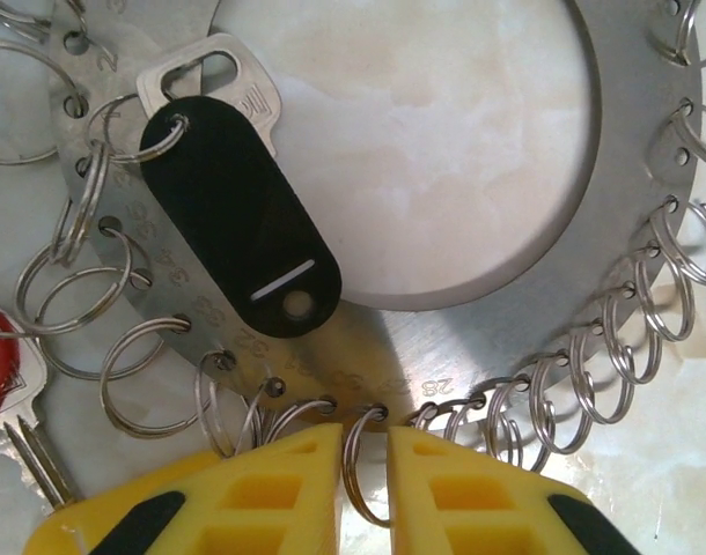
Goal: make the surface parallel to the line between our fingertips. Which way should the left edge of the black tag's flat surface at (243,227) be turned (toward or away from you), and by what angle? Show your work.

Normal (right, down, forward): x=0.11, y=0.24, z=-0.96
Line between the fingertips: x=1.00, y=0.01, z=-0.03
Result: Turn it 8 degrees away from me

